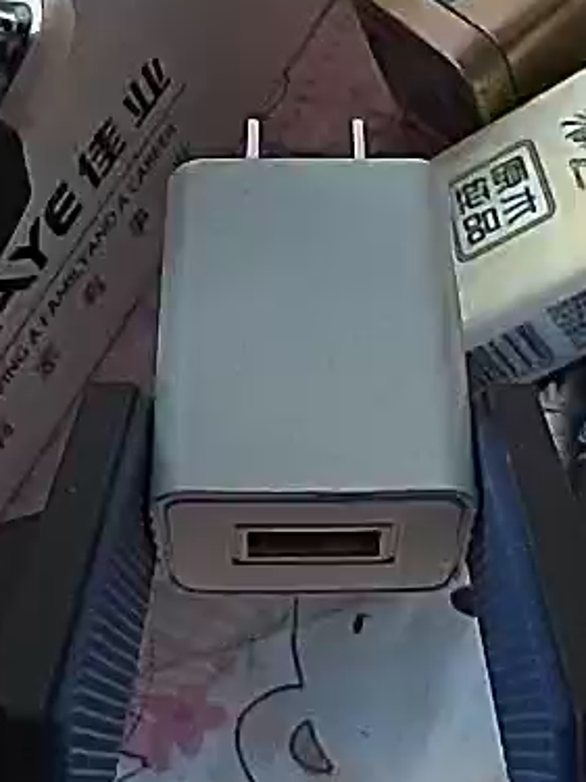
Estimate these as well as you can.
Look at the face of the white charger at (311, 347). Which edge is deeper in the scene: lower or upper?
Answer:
upper
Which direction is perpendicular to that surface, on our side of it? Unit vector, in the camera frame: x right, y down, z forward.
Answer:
(-0.01, -0.55, -0.83)
